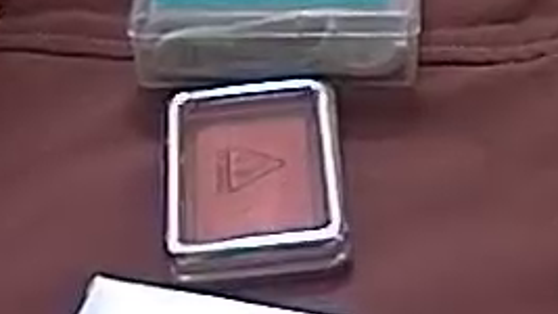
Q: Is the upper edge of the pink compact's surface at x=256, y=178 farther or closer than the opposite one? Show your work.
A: Normal (right, down, forward): (-0.10, -0.72, -0.69)
Result: farther
